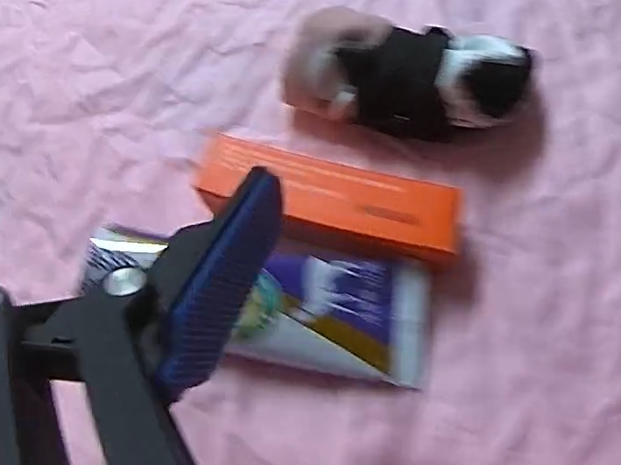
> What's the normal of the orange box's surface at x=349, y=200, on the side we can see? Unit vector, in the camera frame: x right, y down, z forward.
[-0.12, -0.29, -0.95]
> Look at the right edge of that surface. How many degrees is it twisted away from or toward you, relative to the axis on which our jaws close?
Away by 7 degrees.
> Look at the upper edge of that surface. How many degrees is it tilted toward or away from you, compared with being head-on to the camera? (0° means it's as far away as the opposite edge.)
Away by 20 degrees.
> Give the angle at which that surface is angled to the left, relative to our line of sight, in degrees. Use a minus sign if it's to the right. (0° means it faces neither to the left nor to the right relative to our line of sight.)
3
